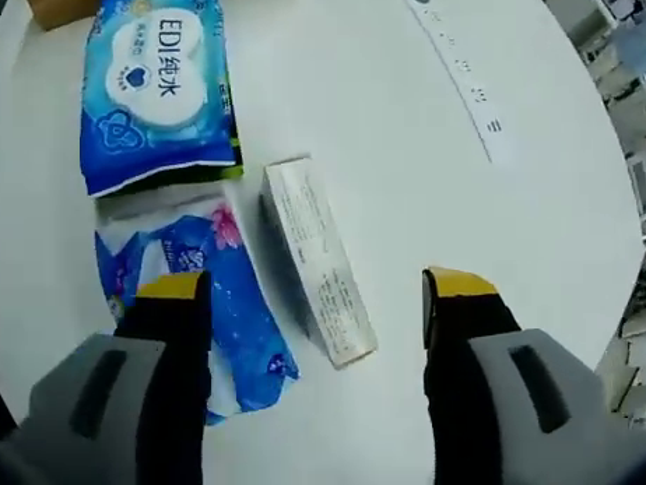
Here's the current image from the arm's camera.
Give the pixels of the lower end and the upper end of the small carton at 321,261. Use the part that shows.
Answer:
357,361 and 287,160
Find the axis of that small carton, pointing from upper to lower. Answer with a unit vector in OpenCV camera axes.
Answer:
x=0.32, y=0.95, z=0.01
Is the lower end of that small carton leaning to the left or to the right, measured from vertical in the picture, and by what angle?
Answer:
19 degrees right
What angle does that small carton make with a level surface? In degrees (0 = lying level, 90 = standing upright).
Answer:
1 degree
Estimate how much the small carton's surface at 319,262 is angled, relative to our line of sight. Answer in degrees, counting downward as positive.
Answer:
-2
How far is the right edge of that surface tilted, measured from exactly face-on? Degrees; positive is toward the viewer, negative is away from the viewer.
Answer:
-18
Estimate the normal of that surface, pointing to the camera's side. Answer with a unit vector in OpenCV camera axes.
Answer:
x=0.31, y=-0.09, z=-0.95
